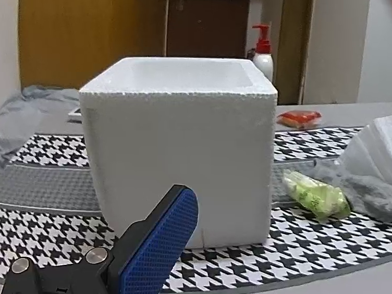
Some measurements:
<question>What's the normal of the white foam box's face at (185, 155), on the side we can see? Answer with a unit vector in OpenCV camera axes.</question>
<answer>[0.04, 0.40, -0.92]</answer>
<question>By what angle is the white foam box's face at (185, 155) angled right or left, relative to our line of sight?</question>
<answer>right by 1 degree</answer>
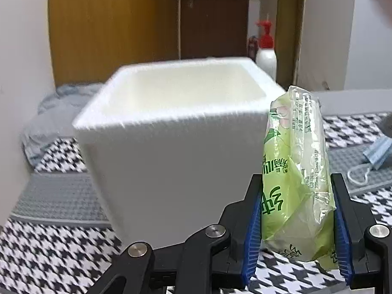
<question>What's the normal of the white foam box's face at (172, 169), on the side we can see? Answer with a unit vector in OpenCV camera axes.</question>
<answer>[0.03, 0.50, -0.86]</answer>
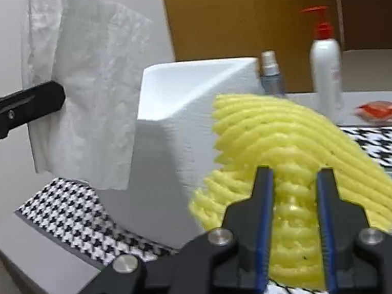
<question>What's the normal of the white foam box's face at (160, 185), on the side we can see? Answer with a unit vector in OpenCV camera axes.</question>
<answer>[-0.49, 0.50, -0.71]</answer>
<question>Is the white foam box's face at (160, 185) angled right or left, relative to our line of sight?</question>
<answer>left</answer>
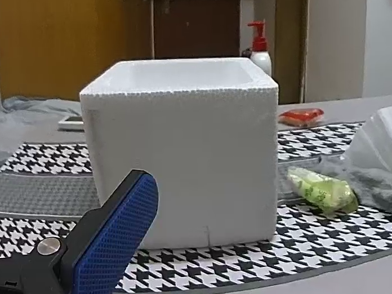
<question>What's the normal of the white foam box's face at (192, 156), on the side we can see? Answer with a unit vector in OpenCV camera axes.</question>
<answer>[0.08, 0.38, -0.92]</answer>
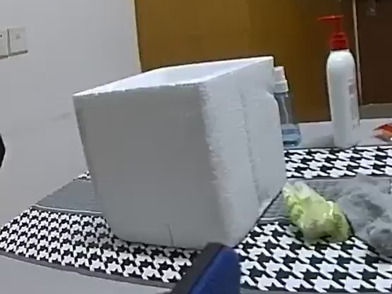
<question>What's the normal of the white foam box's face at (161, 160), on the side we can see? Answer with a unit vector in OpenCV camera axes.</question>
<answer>[-0.46, 0.31, -0.84]</answer>
